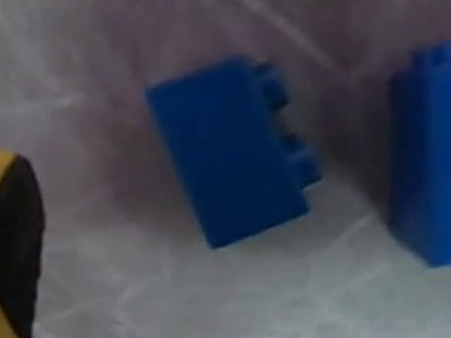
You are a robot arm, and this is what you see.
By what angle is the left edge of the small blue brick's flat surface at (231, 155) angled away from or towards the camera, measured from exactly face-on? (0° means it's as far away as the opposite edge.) 0°
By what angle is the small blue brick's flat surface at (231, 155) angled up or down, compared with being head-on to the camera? 8° down
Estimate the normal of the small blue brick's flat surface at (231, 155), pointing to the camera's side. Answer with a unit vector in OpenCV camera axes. (0.00, 0.16, -0.99)
